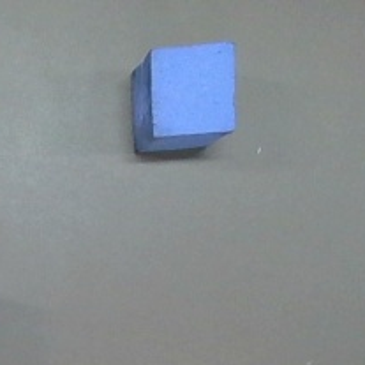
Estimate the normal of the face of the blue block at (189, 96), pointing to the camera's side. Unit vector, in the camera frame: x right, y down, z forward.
[0.24, -0.08, -0.97]
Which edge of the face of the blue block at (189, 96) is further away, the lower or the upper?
Upper
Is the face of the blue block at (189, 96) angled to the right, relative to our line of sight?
Yes
